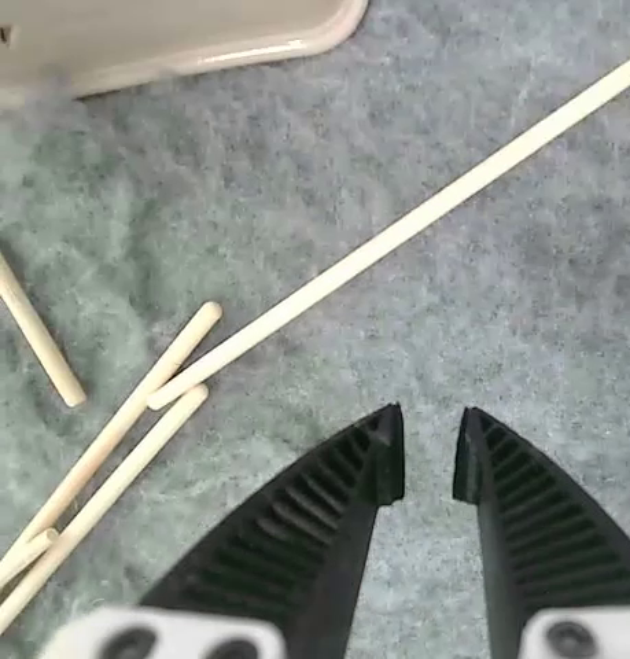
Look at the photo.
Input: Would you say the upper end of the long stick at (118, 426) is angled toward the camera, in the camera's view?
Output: yes
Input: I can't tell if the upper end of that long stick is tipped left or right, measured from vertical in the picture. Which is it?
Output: right
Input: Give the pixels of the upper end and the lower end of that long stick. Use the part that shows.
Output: (216, 303) and (3, 572)
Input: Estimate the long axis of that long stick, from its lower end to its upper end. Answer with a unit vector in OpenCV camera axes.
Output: (0.61, -0.75, -0.24)
